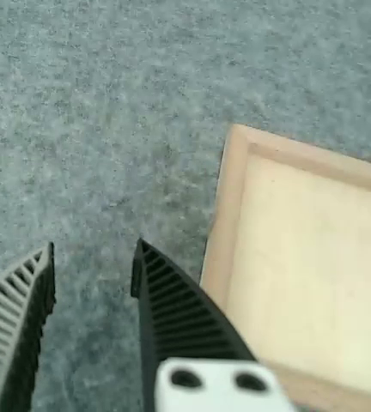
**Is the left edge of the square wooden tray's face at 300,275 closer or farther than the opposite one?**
closer

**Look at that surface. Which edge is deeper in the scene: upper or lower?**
upper

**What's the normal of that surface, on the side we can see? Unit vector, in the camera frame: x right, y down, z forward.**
x=0.30, y=-0.44, z=-0.84

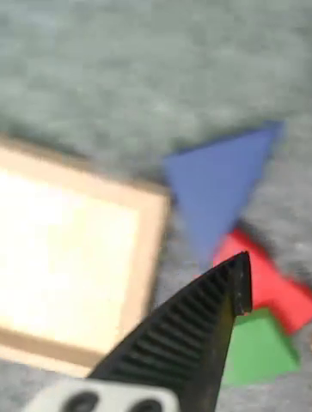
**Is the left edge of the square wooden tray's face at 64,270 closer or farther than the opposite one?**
farther

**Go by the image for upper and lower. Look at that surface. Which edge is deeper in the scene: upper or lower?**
lower

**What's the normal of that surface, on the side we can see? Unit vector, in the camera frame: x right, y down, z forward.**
x=-0.28, y=0.47, z=-0.84

